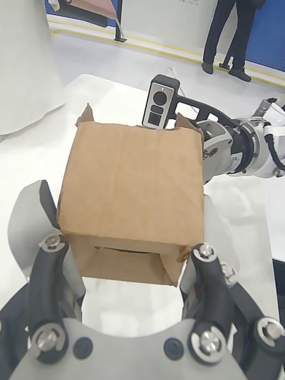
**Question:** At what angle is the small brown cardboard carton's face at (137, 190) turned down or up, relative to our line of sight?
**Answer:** 31 deg up.

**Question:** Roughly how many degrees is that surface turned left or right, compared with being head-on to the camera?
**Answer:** 5 deg right.

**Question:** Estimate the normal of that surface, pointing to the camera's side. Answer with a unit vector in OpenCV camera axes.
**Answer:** [0.09, -0.51, -0.85]

